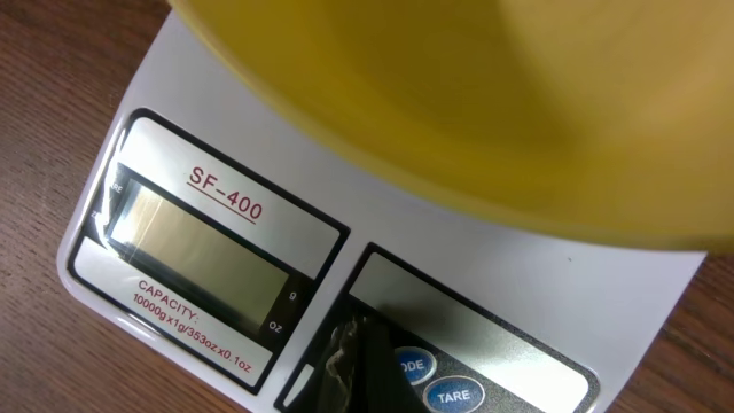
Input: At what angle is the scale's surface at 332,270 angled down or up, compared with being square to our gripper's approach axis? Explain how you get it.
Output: Normal (right, down, forward): [-0.12, 0.09, -0.99]
Fingers: [0.00, -0.44, 0.90]
Result: Up by 21°.
